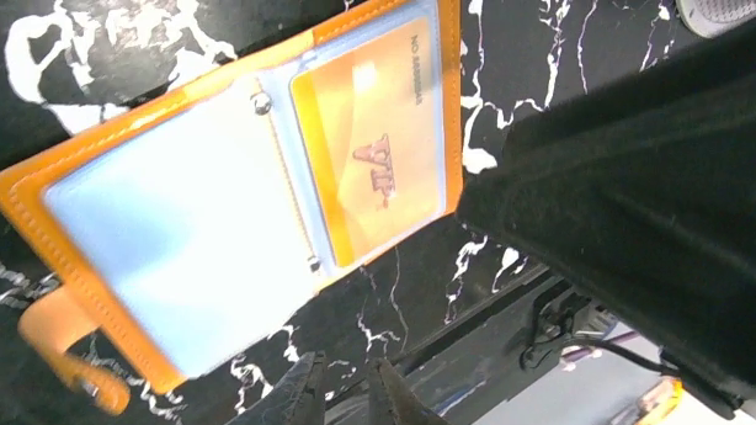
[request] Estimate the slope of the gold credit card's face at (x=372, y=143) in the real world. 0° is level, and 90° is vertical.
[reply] 1 degree
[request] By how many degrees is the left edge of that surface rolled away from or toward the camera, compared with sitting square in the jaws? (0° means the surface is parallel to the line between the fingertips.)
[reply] Toward by 34 degrees
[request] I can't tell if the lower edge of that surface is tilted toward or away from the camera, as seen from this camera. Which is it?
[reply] Away
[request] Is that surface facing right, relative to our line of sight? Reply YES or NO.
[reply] YES
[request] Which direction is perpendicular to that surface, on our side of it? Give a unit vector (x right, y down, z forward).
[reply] [0.59, 0.47, -0.66]
